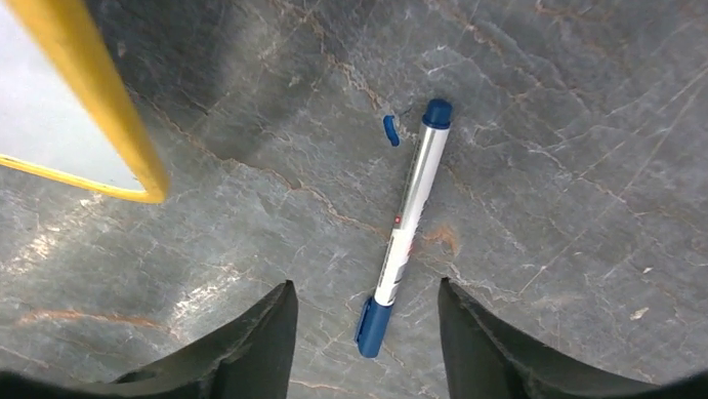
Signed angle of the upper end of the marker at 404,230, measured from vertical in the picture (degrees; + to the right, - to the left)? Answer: 18
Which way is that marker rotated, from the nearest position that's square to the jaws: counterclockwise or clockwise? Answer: CW
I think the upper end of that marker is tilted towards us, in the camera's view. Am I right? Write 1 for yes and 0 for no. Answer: 1
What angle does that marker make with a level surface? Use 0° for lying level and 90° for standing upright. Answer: 1°
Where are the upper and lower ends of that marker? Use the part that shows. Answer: 446,101 and 363,356
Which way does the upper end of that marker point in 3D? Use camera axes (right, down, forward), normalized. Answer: [0.18, -0.81, -0.56]
